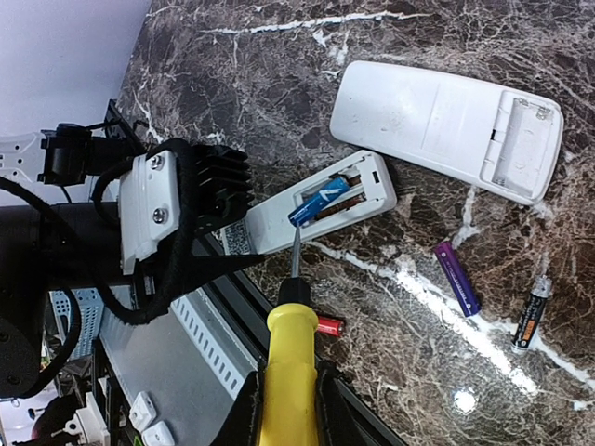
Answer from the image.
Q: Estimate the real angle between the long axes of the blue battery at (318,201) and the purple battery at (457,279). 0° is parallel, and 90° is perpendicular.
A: 87°
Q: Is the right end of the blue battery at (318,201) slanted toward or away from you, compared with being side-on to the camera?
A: toward
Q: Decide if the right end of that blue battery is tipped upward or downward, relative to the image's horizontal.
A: up
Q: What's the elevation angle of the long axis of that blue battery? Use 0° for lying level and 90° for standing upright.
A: 6°
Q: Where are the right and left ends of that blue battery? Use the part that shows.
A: (345,179) and (291,223)
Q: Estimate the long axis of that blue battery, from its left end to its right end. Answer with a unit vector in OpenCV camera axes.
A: (0.70, -0.56, -0.45)
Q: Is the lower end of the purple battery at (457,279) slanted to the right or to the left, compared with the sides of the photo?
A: right
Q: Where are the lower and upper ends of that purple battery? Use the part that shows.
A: (474,314) and (439,244)
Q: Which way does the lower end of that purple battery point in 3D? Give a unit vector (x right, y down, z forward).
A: (0.40, 0.86, -0.31)
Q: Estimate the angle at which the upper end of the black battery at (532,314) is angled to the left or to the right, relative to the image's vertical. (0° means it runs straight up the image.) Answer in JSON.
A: {"direction": "right", "degrees": 22}
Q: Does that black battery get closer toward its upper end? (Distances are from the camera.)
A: yes
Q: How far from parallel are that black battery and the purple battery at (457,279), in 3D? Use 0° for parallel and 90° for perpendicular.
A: 46°
